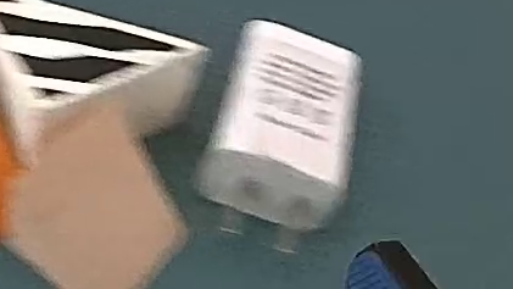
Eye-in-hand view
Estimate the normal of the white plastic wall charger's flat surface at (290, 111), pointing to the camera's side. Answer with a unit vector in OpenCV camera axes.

x=0.33, y=-0.54, z=-0.77

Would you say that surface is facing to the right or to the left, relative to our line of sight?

Right

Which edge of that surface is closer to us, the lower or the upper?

Lower

